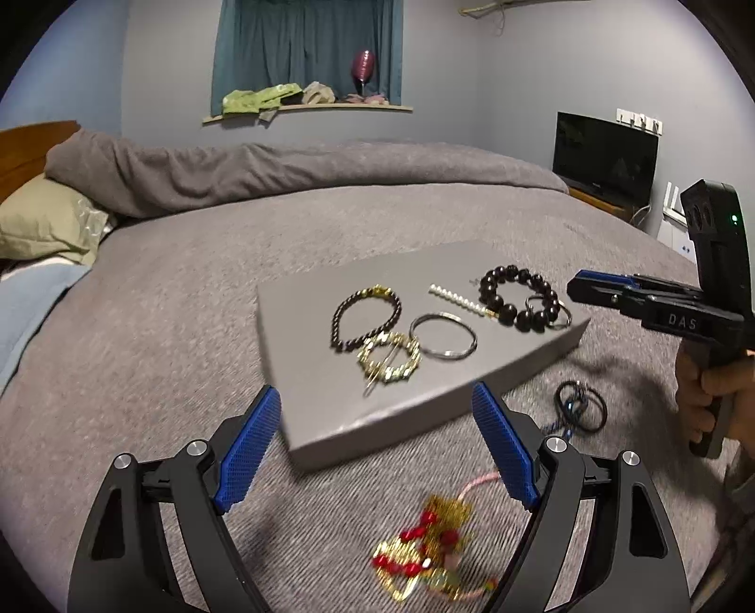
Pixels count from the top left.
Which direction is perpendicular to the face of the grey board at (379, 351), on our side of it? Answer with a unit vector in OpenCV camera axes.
(0.00, -0.80, -0.60)
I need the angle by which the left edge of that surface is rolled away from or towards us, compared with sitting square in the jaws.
0°
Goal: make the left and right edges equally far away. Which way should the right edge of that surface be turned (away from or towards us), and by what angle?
turn it towards us by 1°
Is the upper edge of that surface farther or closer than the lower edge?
farther
